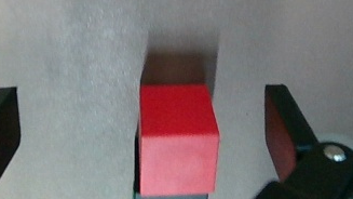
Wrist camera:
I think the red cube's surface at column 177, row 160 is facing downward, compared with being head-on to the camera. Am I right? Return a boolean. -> true
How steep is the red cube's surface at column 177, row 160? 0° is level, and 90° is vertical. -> 2 deg
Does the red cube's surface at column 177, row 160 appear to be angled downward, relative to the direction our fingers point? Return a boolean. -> true
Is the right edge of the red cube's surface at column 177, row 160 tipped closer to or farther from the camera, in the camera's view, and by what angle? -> 5 deg farther from the camera
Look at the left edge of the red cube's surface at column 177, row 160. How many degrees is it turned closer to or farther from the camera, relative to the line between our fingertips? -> 2 deg closer to the camera
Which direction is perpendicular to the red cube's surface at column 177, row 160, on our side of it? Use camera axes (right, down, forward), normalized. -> [0.06, 0.61, -0.79]
